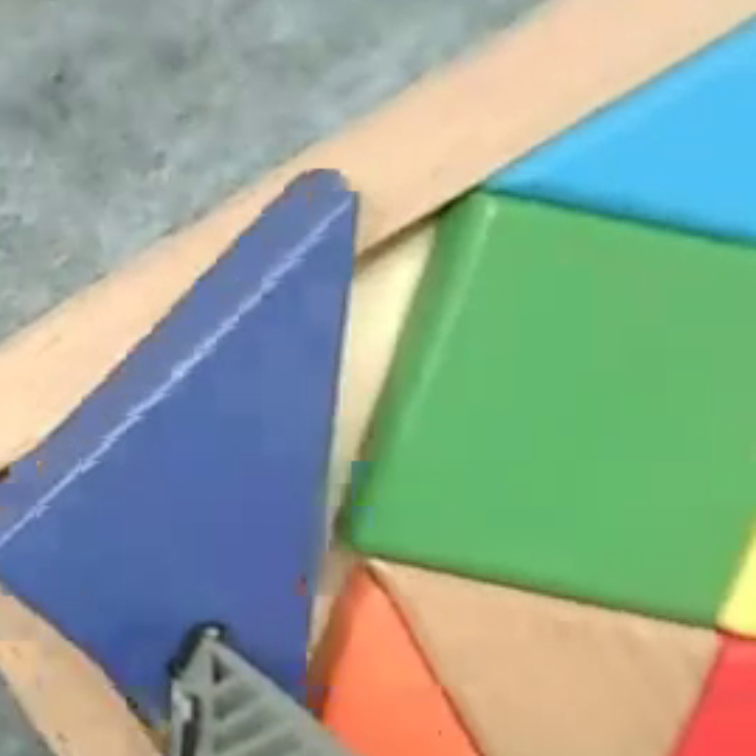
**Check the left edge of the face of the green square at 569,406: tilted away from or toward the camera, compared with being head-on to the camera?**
toward

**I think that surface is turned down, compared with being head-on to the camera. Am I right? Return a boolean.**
true

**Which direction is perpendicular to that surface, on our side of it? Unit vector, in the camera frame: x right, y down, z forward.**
x=0.28, y=0.18, z=-0.94

